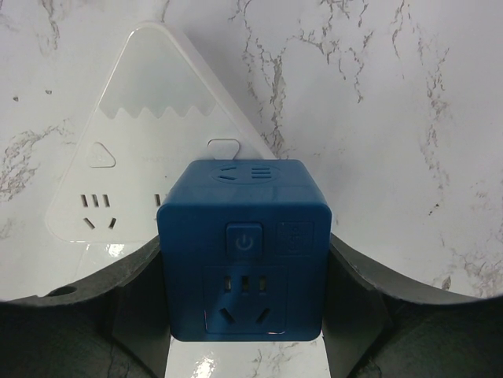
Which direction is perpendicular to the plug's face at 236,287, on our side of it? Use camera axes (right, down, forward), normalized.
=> [0.00, 0.28, -0.96]
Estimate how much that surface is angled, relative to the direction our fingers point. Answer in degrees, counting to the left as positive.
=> 0
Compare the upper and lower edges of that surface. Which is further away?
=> Lower.
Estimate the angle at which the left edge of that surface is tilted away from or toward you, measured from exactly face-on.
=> 3° away.
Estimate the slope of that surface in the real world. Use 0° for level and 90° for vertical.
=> 5°.
